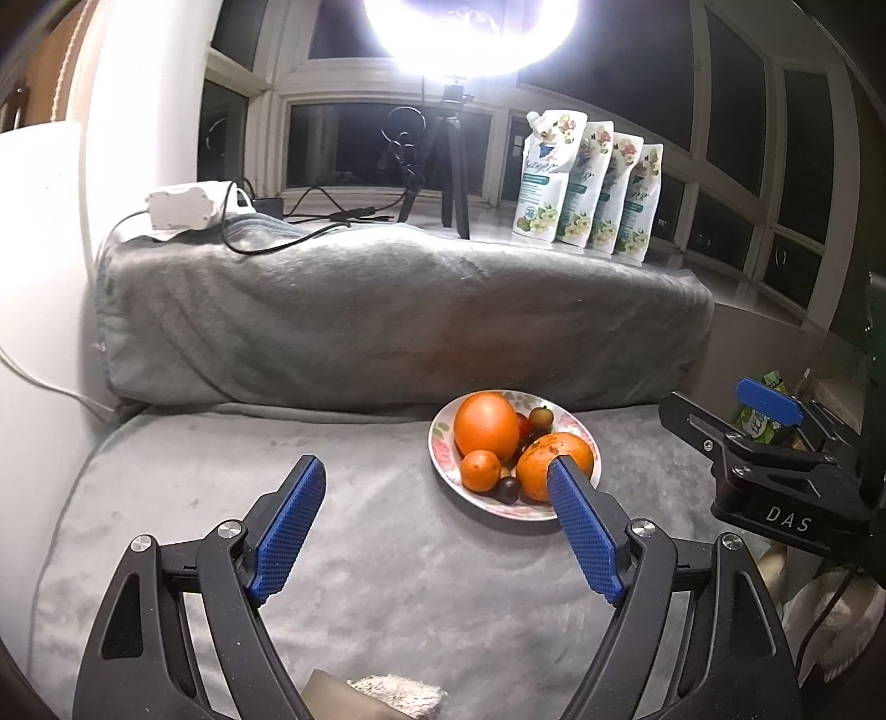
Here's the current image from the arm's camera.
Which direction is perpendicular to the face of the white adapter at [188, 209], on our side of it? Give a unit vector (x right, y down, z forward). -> (-0.17, 0.58, -0.80)
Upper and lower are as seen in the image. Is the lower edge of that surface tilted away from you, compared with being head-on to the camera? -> Yes.
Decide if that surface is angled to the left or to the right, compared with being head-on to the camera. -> Left.
